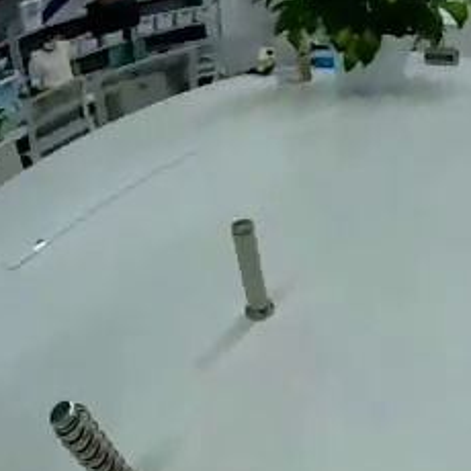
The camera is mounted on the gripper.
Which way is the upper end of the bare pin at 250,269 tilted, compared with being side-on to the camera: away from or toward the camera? Toward.
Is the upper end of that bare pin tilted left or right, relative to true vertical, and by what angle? 1° right.
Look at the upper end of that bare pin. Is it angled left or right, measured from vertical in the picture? Left.
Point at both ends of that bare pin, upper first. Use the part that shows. 241,219 and 261,319
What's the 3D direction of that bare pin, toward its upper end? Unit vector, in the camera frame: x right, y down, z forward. (-0.19, -0.87, -0.46)
